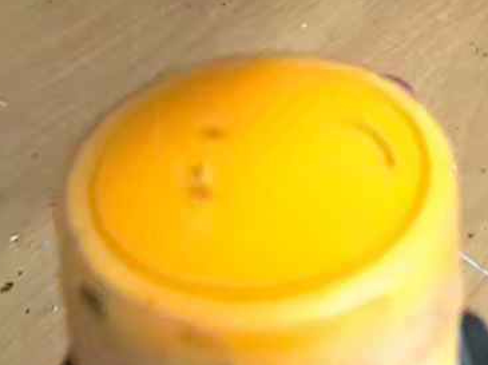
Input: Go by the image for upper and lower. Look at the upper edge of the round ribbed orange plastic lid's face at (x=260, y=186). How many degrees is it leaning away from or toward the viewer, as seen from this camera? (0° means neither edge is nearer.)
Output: away by 40°
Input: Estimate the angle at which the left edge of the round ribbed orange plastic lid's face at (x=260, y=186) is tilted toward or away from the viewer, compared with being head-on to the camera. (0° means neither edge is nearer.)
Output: away by 3°
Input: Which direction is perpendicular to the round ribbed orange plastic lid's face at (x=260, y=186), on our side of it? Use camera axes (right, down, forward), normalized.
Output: (-0.05, -0.65, -0.76)
